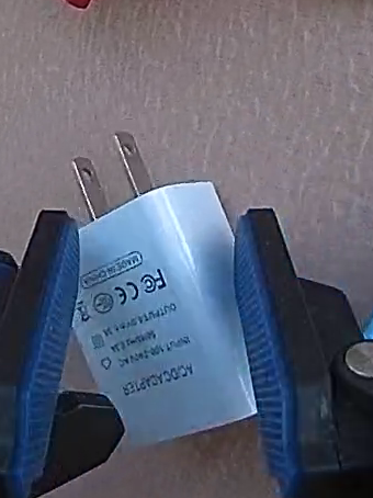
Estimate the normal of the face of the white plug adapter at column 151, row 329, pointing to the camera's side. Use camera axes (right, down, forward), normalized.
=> x=-0.45, y=0.18, z=-0.88
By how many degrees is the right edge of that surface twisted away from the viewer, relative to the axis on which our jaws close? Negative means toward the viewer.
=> -29
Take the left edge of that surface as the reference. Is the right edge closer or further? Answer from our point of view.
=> Closer.
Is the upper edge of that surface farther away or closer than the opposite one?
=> Closer.
